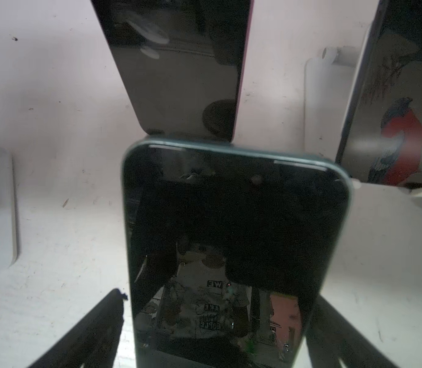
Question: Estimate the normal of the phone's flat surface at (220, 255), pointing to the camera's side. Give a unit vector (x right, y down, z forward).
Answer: [-0.13, 0.38, -0.92]

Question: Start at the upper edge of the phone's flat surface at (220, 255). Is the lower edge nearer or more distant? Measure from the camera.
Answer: More distant.

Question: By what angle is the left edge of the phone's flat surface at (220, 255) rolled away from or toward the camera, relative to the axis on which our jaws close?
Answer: 7 deg away.

